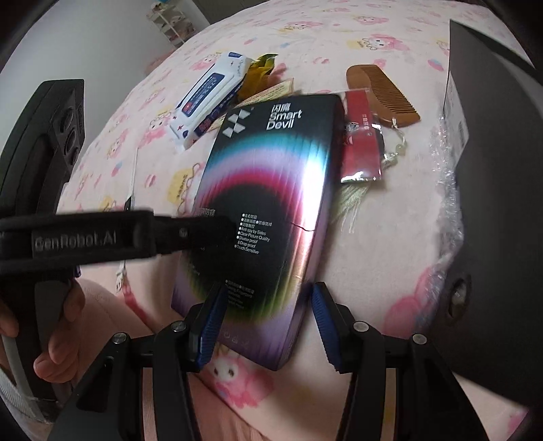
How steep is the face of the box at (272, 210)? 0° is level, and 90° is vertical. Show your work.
Normal (right, down, forward): x=-0.44, y=-0.24, z=-0.87
Up: x=-0.34, y=-0.37, z=-0.87
Result: 9°.
